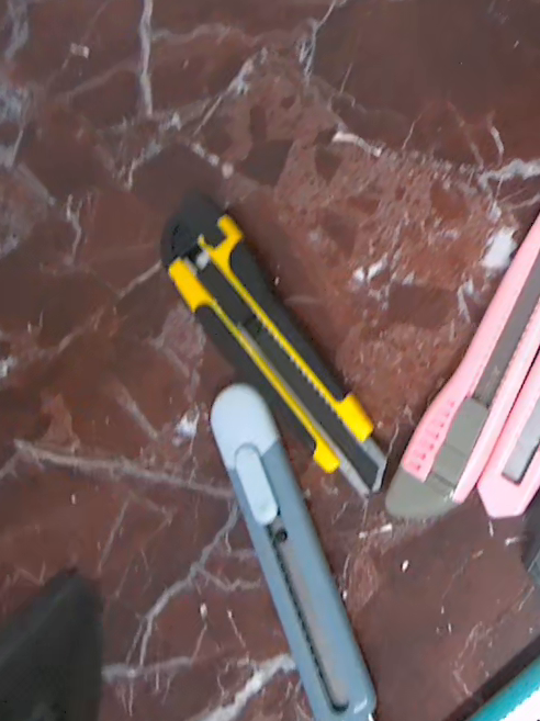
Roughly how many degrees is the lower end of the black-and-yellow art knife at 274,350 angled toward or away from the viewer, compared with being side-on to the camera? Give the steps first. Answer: Ends: lower 379,488; upper 168,211
Axis, upper to lower (right, down, forward): x=0.62, y=0.76, z=-0.19
Result: toward by 12 degrees
